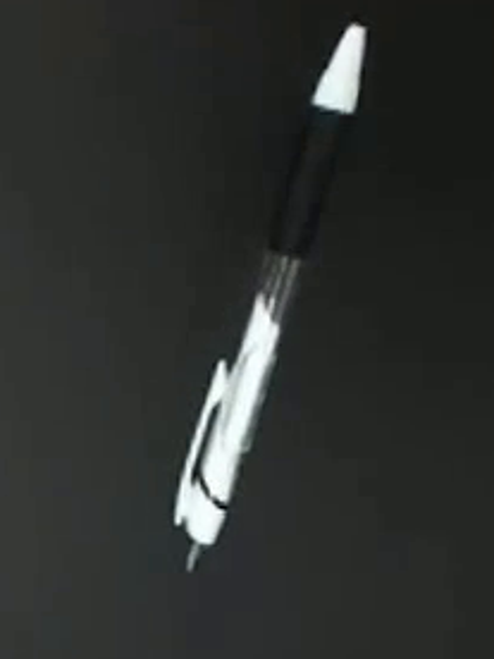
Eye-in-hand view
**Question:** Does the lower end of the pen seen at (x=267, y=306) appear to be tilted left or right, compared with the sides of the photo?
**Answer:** left

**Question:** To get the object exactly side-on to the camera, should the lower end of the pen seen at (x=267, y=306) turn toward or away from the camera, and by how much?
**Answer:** turn it toward the camera by 8°

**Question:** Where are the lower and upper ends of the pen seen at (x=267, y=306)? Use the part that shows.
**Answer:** (x=184, y=559) and (x=360, y=24)

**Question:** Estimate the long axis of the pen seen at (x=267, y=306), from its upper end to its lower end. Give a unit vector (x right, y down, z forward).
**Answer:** (-0.29, 0.95, 0.15)

